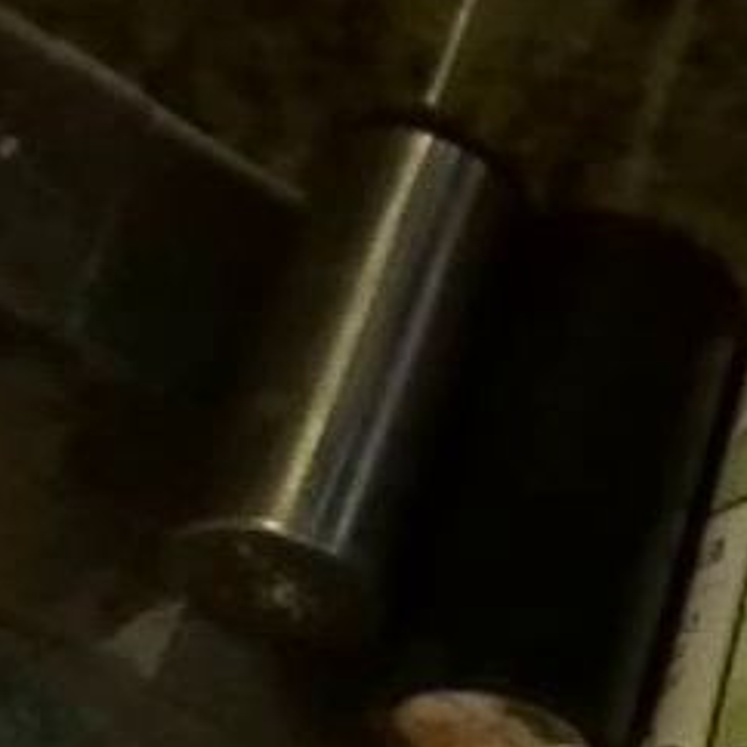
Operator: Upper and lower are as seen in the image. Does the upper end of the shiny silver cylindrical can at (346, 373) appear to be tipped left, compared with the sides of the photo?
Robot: No.
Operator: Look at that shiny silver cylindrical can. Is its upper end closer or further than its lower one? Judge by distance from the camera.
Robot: Further.
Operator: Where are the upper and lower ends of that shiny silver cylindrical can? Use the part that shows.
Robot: (425, 114) and (266, 634)
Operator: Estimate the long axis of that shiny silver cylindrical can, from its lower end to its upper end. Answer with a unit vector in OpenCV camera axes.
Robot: [0.23, -0.80, 0.56]
